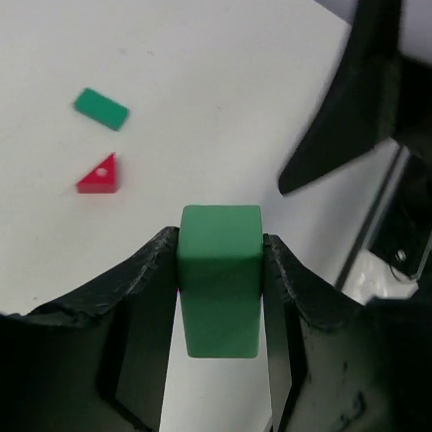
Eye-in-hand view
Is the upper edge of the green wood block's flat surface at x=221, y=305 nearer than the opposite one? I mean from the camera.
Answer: Yes
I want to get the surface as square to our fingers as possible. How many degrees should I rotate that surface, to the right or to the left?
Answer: Turn it to the left by 1 degree
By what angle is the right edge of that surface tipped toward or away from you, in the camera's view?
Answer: Toward me by 2 degrees
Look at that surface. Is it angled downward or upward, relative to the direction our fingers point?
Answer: Upward
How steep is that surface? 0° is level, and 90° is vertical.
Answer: 54 degrees
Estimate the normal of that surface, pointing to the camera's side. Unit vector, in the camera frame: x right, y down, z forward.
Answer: [-0.04, 0.59, -0.81]
